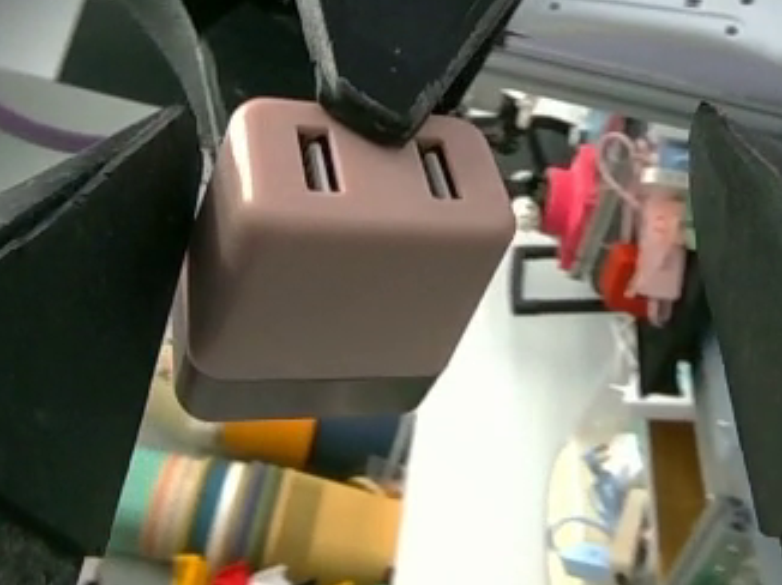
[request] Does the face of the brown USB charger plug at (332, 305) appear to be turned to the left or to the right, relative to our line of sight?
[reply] right
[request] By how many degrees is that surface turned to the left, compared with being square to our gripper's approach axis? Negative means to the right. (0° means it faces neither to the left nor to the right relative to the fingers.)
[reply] -20
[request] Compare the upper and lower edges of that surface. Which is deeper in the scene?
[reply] lower
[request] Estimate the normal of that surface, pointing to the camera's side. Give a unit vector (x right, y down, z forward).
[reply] [0.26, 0.74, -0.62]
